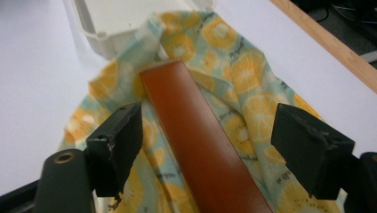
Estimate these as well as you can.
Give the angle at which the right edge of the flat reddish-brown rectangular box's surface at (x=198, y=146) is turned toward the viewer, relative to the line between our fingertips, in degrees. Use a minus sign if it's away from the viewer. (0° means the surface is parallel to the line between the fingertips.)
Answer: -3
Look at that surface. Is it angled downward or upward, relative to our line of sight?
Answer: upward
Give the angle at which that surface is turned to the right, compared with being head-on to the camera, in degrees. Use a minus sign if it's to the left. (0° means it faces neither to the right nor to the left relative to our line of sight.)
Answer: 6
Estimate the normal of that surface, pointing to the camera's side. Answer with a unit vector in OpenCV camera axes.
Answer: (0.06, -0.50, -0.86)
